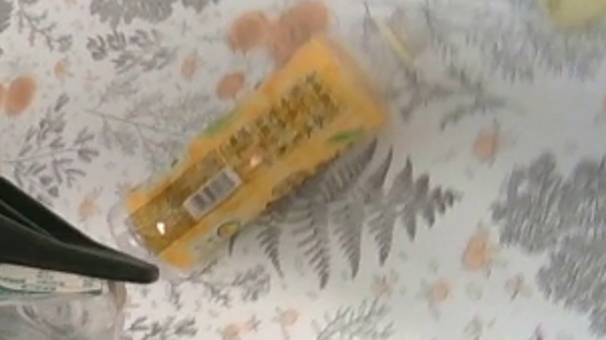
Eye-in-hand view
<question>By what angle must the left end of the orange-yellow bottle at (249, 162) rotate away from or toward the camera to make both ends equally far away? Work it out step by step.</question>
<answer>Ends: left (145, 248); right (361, 69)
Axis, right to left (right, down, forward): (-0.76, 0.60, 0.24)
Result: Turn it 17° toward the camera</answer>
